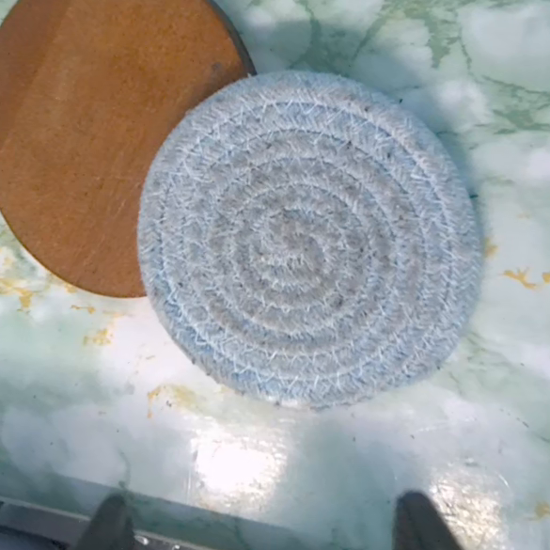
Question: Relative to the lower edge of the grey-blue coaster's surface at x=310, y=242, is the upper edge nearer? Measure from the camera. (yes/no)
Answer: yes

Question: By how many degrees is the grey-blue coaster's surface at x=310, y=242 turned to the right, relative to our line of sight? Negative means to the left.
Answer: -6

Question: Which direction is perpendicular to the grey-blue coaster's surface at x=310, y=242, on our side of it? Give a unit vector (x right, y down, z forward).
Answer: (-0.15, 0.35, -0.92)

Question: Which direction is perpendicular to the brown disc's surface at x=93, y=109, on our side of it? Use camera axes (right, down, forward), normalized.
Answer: (-0.26, 0.28, -0.92)

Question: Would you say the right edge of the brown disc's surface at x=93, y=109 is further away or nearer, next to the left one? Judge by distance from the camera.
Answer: nearer

